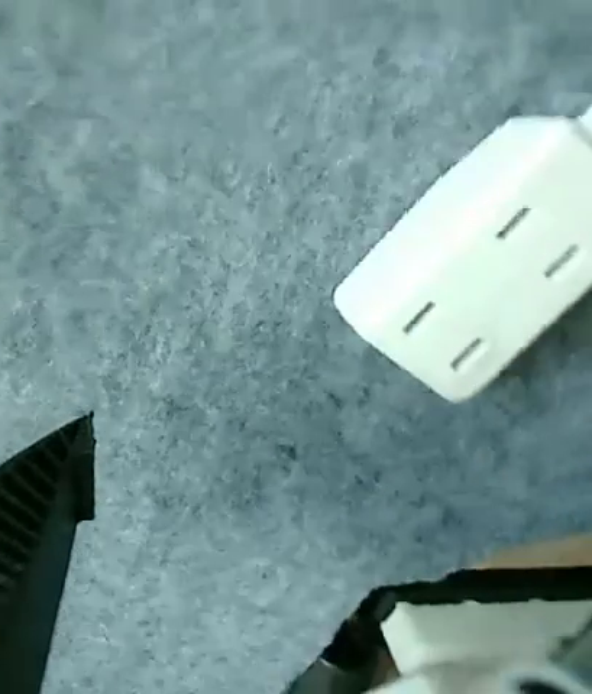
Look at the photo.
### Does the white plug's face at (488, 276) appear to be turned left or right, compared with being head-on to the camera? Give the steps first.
Normal (right, down, forward): [0.14, 0.30, -0.94]
Result: right

